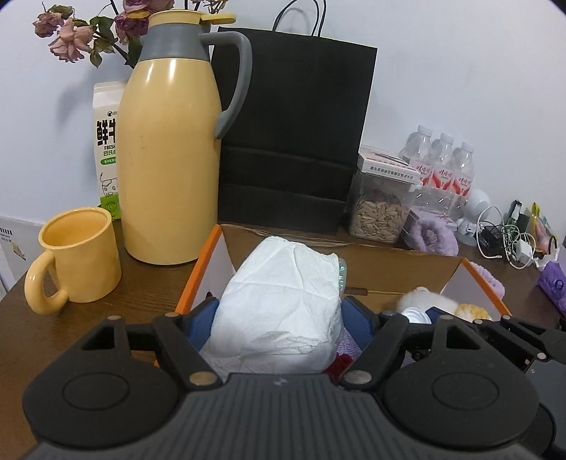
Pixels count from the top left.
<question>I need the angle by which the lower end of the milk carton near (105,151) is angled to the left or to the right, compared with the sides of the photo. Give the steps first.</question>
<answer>Ends: lower (112,220); upper (106,81)
Result: to the right by 2°</answer>
